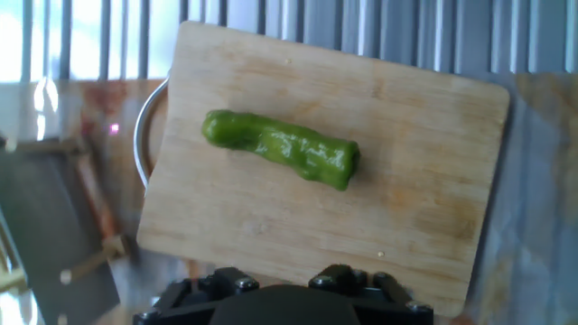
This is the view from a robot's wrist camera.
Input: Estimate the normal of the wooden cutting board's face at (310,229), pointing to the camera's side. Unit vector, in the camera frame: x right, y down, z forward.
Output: x=0.00, y=0.05, z=-1.00
